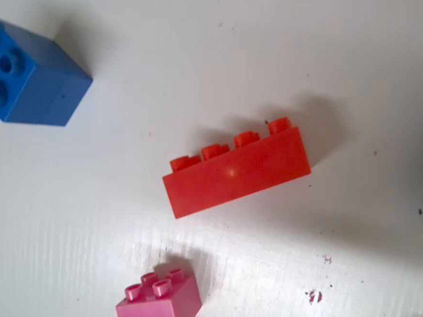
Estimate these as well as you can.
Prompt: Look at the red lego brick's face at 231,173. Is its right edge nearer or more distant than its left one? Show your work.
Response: Normal (right, down, forward): [-0.22, 0.09, -0.97]
Result: nearer

